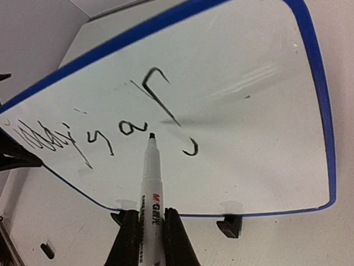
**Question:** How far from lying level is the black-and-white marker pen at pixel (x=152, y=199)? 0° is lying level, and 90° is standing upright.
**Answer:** 25 deg

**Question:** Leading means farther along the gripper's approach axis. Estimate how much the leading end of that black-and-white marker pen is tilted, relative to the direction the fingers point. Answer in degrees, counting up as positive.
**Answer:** -6

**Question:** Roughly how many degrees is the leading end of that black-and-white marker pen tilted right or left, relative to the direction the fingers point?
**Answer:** 0 deg

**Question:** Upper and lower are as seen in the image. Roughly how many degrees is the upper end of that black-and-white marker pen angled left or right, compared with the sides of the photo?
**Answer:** 1 deg right

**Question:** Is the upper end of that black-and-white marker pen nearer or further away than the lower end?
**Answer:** further away

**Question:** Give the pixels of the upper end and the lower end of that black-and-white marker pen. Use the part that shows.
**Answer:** (x=152, y=133) and (x=151, y=265)

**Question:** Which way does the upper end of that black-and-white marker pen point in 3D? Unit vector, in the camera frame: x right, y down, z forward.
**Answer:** (-0.08, -0.50, 0.86)

